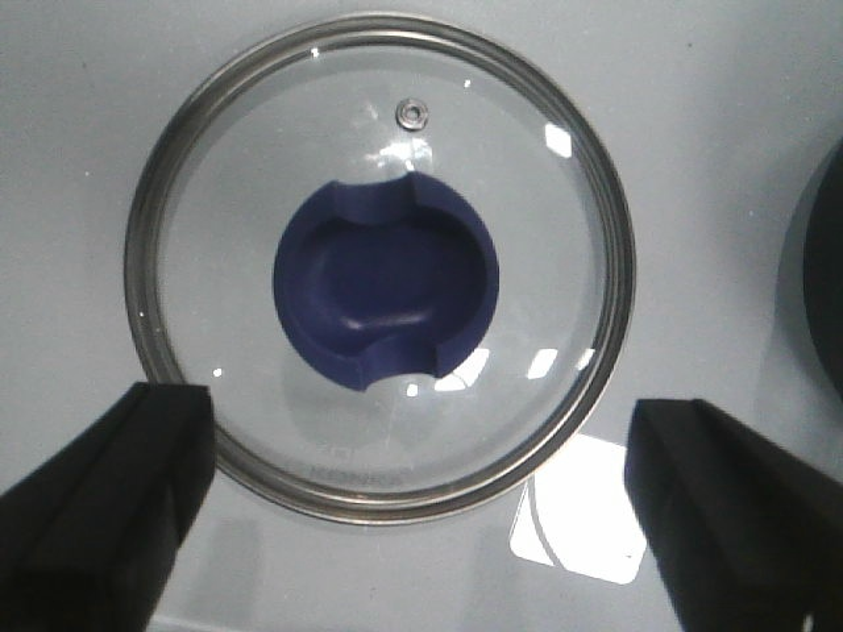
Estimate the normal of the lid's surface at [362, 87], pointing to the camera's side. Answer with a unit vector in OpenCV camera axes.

x=0.07, y=0.10, z=-0.99

